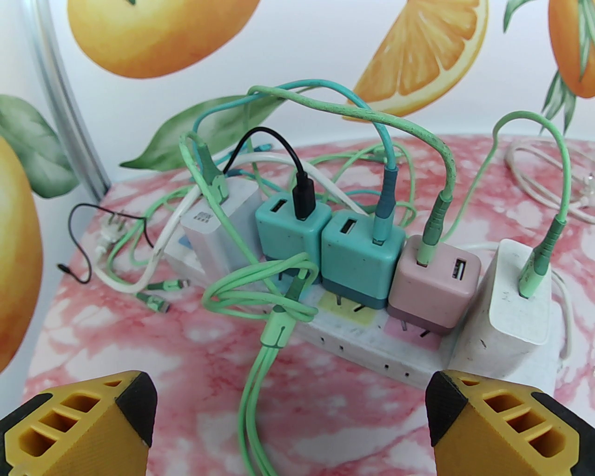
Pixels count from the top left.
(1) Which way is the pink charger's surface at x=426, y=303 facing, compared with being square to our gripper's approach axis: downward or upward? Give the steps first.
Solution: Normal (right, down, forward): [-0.53, 0.65, -0.54]
Fingers: [-0.07, -0.45, 0.89]
Result: down
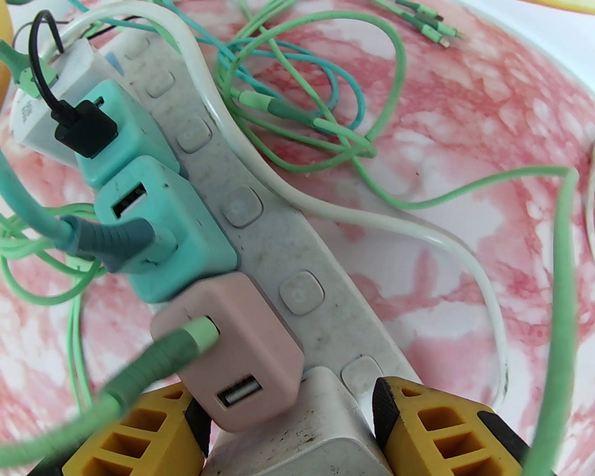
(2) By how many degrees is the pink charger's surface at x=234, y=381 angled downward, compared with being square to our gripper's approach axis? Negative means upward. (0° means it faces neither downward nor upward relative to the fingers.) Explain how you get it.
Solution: Normal (right, down, forward): [0.09, -0.05, -0.99]
Fingers: [-0.07, -0.45, 0.89]
Result: -30
